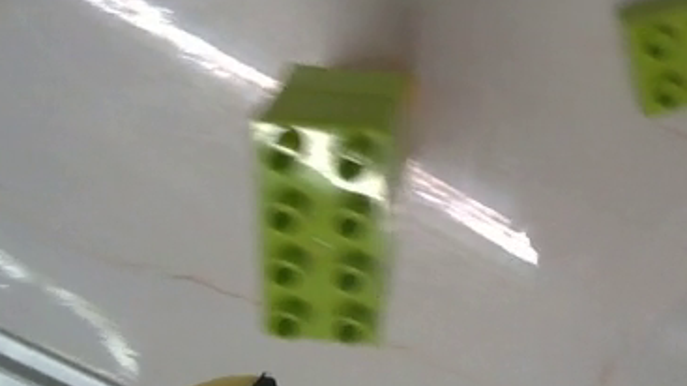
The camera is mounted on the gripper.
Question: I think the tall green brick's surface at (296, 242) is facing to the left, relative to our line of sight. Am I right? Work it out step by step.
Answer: Normal (right, down, forward): (-0.17, 0.47, -0.87)
Result: yes

